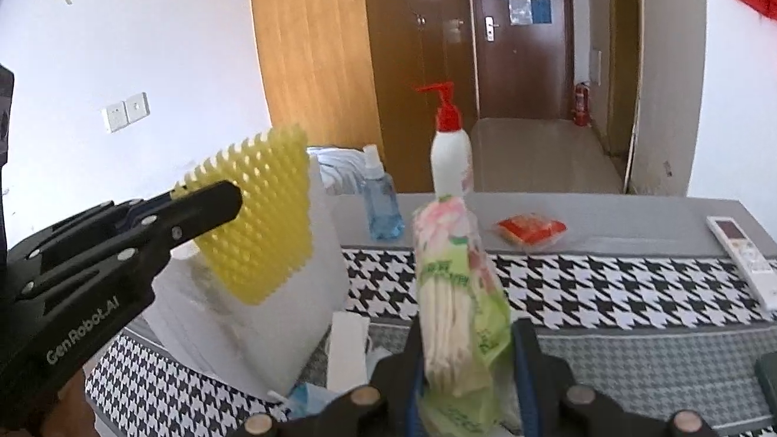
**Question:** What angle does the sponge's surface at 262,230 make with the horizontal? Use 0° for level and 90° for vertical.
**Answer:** 77 deg

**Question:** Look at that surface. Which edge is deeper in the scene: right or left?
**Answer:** the right edge

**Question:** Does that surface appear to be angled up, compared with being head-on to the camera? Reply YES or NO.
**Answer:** NO

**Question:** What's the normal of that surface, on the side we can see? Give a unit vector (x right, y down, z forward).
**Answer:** (0.66, 0.44, -0.61)

